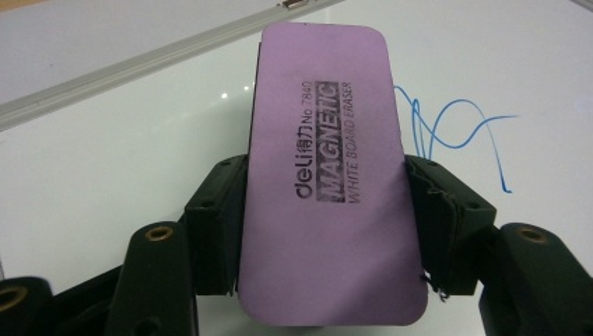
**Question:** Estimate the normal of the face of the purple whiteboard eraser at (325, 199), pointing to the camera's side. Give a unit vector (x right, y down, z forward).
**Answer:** [0.05, -0.42, -0.91]

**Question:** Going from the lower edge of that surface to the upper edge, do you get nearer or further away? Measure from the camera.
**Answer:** further away

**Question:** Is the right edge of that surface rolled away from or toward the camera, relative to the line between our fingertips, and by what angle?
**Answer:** away from the camera by 3°

